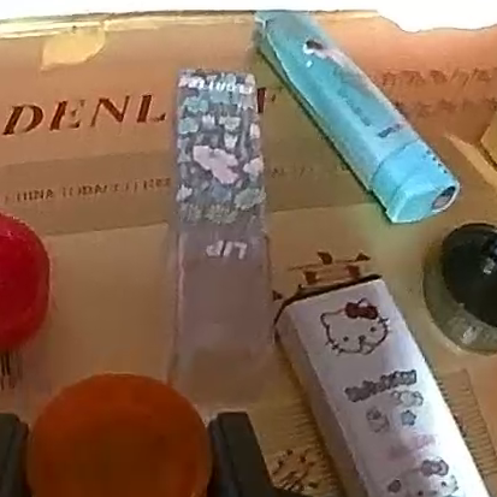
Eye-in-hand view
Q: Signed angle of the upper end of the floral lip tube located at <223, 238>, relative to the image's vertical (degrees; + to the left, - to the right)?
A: 1
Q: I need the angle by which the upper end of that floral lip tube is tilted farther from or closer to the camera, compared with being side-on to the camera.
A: Farther by 36 degrees
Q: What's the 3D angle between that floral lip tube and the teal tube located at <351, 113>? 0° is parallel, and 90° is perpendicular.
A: 24 degrees
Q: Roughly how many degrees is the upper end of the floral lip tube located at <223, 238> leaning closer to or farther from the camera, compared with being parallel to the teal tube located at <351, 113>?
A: Farther by 2 degrees
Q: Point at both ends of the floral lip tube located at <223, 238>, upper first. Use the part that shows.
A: <220, 70> and <223, 407>
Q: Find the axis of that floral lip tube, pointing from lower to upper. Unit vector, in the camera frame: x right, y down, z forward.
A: x=-0.03, y=-0.83, z=0.55
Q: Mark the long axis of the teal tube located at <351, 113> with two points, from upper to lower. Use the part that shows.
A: <266, 9> and <432, 220>
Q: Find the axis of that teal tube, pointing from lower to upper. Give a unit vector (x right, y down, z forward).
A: x=-0.42, y=-0.75, z=0.51
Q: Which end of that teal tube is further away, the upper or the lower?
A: Upper
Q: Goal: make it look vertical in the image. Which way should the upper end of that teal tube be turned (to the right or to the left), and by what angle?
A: Turn it right by 38 degrees
